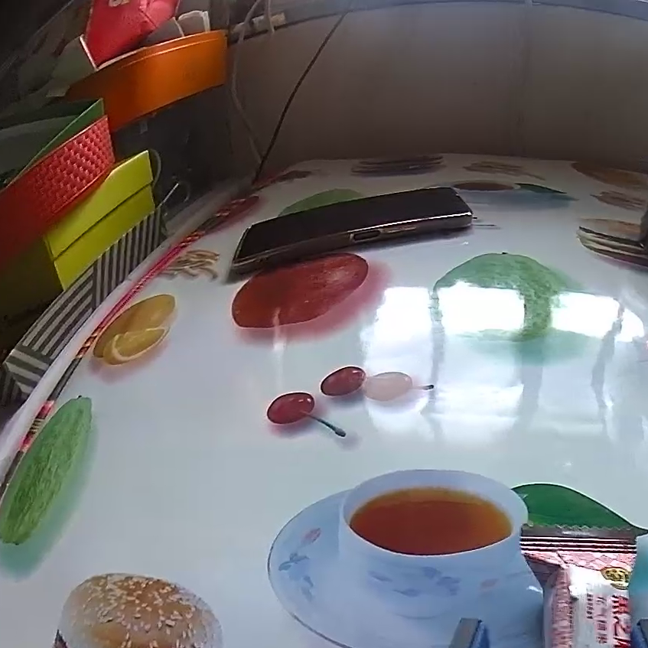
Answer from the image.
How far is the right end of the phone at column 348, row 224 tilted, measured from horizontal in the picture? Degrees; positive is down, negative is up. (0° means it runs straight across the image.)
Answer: -13
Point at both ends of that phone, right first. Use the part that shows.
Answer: column 471, row 203 and column 228, row 259
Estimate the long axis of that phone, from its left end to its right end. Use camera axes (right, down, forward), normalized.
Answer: x=0.97, y=-0.23, z=-0.05
